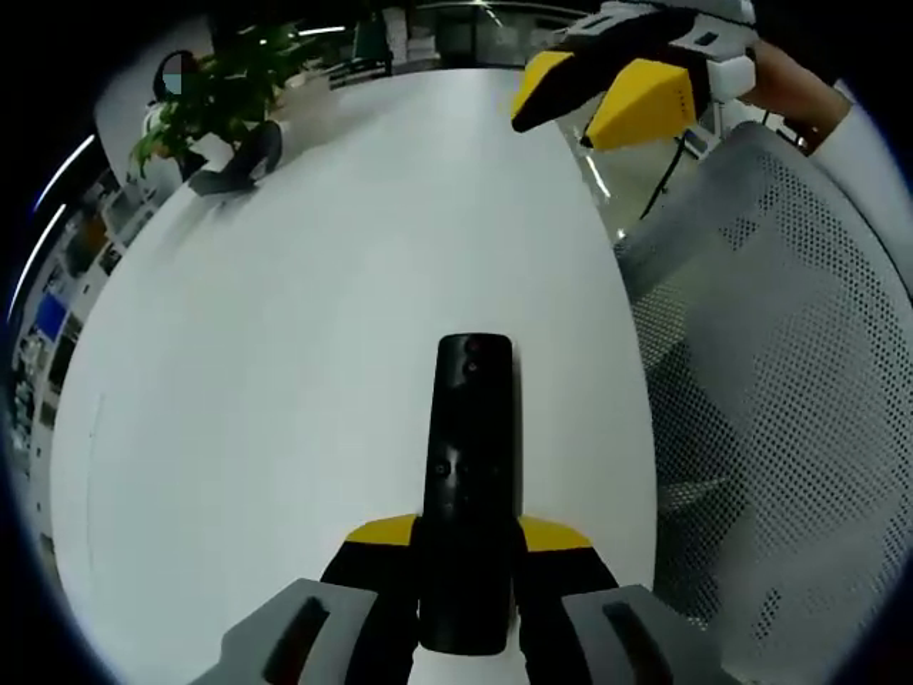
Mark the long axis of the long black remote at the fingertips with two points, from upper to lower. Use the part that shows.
(x=473, y=334) and (x=462, y=654)
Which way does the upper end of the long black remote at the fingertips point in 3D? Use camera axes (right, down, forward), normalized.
x=0.05, y=-0.85, z=0.53
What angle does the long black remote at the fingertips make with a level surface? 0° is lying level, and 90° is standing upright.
1°
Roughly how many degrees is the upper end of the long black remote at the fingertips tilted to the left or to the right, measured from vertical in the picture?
2° to the right
